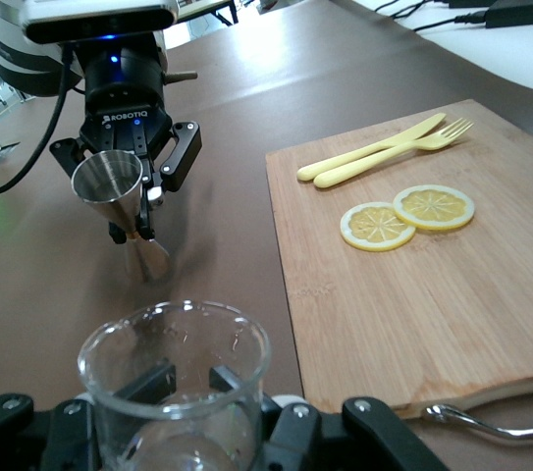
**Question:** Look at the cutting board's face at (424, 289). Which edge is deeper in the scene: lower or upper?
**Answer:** Upper.

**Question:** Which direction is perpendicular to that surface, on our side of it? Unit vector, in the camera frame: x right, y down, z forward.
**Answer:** (-0.22, -0.76, -0.61)

